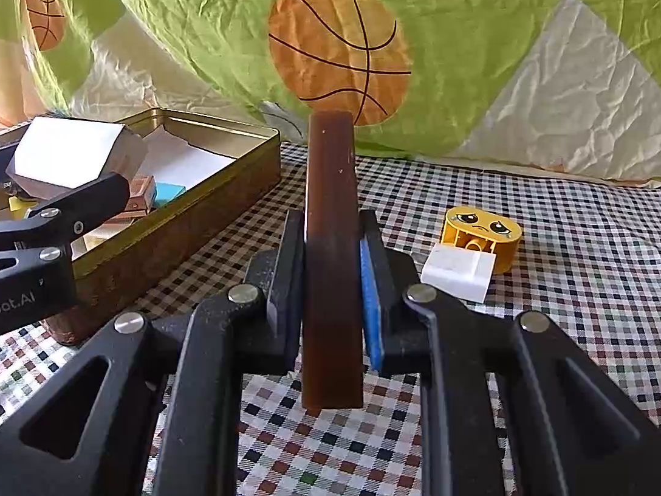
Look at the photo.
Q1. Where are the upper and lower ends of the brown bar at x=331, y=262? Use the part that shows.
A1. x=327, y=111 and x=335, y=410

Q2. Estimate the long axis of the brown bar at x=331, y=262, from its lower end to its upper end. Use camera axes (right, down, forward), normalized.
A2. (-0.03, -0.93, 0.36)

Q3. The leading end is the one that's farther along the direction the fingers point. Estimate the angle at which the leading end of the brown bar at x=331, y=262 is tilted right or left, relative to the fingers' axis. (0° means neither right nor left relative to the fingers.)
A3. Left by 1°.

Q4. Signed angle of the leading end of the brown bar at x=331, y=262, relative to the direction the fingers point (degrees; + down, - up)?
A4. -35

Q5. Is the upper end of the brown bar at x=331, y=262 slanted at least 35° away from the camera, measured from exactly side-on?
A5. No.

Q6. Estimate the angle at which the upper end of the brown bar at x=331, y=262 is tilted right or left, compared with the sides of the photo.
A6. Left by 2°.

